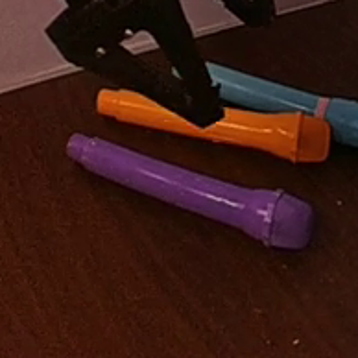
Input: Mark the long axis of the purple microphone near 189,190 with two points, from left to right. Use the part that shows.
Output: 68,143 and 312,228
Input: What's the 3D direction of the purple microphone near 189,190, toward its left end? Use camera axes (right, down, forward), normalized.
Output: (-0.88, -0.27, 0.38)
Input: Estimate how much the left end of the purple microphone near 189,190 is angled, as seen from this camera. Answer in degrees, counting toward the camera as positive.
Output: -22
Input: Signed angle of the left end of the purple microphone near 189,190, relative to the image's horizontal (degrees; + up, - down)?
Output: 19
